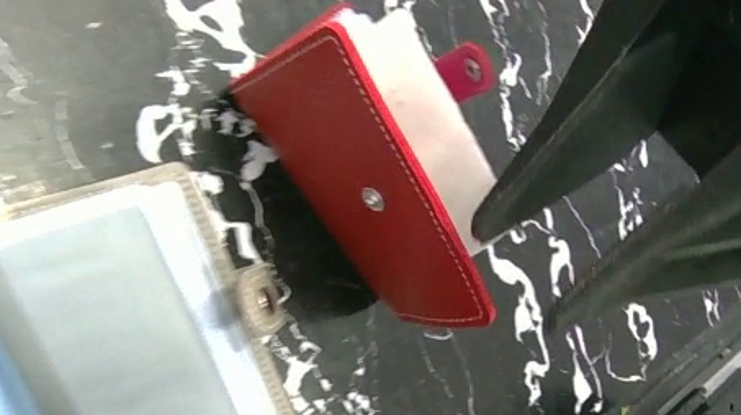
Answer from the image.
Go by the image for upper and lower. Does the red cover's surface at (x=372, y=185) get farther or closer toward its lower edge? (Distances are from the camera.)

farther

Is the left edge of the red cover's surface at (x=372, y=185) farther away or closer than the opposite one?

farther away

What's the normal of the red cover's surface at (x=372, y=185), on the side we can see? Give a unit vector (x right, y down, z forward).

(-0.64, 0.51, -0.58)

